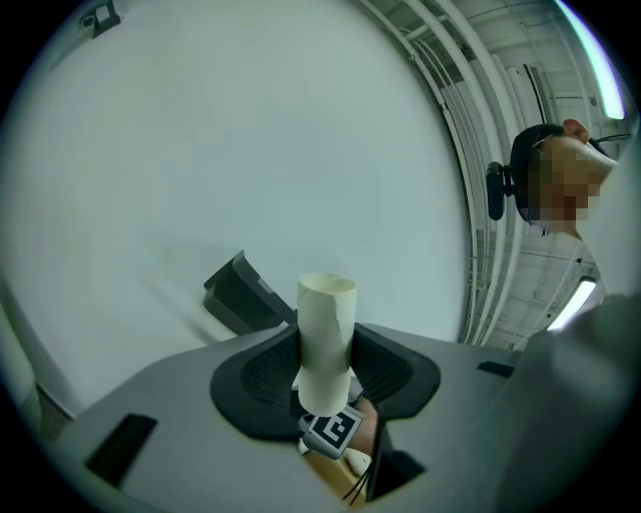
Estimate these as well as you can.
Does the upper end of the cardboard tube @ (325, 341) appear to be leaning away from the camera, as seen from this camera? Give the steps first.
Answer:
Ends: upper (327, 274); lower (321, 416)
Axis, lower to upper (right, down, forward): x=0.02, y=-0.99, z=-0.17
Result: no
